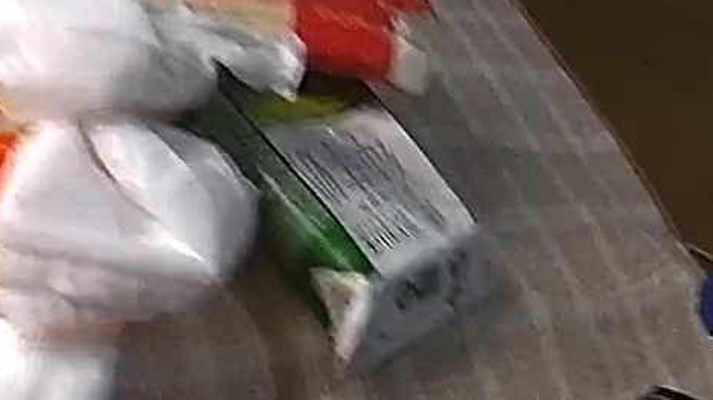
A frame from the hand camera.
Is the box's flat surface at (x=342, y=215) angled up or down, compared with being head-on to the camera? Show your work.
Normal (right, down, forward): (0.49, -0.66, -0.57)
Result: up
